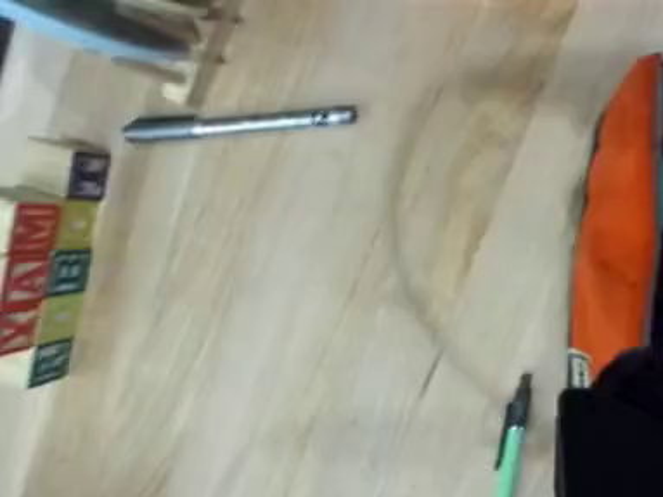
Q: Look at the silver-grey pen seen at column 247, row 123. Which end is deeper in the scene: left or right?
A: Left.
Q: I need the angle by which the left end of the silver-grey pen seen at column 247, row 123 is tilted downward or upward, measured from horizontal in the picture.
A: 4 deg down.
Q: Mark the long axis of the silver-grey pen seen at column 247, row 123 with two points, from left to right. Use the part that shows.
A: column 122, row 132 and column 358, row 116
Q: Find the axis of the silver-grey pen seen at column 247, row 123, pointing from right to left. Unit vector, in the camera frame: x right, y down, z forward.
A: x=-0.92, y=0.07, z=0.38
